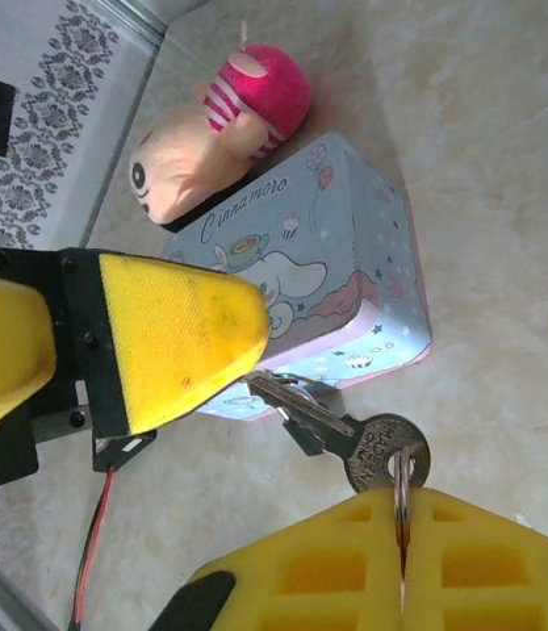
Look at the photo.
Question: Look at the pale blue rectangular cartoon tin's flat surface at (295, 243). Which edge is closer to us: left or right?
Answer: right

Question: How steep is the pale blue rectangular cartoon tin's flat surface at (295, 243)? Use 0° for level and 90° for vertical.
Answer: 1°

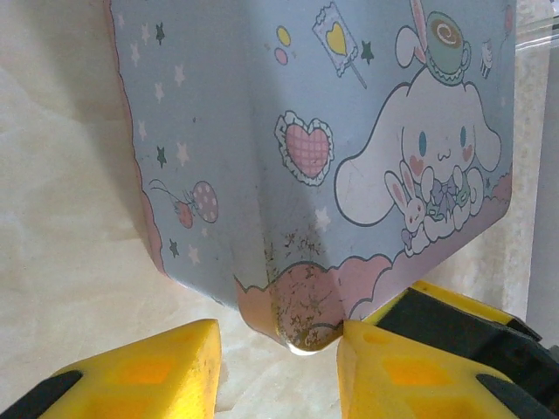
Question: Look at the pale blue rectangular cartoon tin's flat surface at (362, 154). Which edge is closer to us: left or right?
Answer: left

